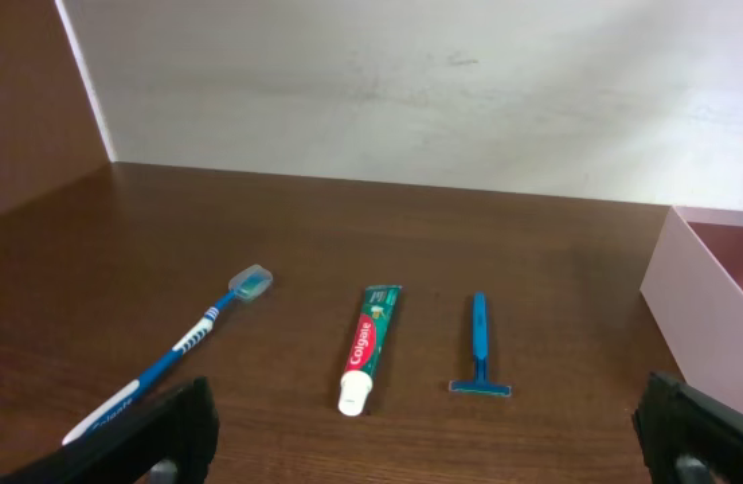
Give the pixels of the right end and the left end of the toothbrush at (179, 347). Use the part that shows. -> (264, 267) and (70, 450)
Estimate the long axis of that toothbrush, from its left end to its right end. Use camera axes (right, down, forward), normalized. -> [0.36, -0.48, 0.80]
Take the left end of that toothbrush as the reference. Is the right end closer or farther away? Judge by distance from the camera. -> Farther away.
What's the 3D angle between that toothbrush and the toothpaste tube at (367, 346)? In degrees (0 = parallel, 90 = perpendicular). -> 11°.
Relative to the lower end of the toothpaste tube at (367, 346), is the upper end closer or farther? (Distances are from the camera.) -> Farther.
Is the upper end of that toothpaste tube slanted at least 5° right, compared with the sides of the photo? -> Yes.
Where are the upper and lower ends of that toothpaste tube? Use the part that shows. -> (385, 282) and (347, 415)
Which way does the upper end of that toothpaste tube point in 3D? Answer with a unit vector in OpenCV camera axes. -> [0.18, -0.46, 0.87]
